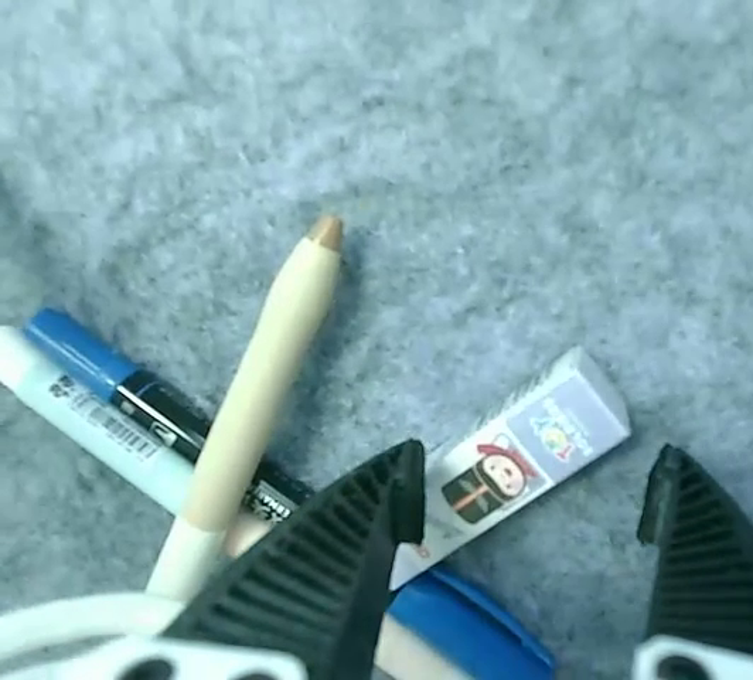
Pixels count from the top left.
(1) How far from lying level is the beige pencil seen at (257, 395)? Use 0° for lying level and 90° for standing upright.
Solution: 7°
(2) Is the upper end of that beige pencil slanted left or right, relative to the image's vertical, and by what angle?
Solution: right by 24°
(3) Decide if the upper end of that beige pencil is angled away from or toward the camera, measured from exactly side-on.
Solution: toward
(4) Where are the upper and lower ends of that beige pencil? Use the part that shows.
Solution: (335, 217) and (169, 598)
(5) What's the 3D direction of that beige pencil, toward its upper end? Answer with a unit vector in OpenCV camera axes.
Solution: [0.41, -0.87, -0.27]
